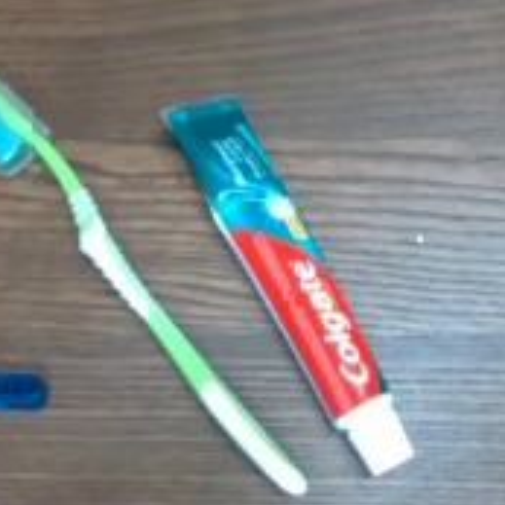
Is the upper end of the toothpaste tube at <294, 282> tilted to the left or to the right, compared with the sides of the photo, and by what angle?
29 degrees to the left.
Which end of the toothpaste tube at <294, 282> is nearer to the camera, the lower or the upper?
The lower end.
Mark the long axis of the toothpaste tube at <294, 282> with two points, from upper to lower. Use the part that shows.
<193, 97> and <394, 466>
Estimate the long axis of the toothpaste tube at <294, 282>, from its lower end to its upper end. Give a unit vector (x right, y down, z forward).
x=-0.46, y=-0.85, z=0.25
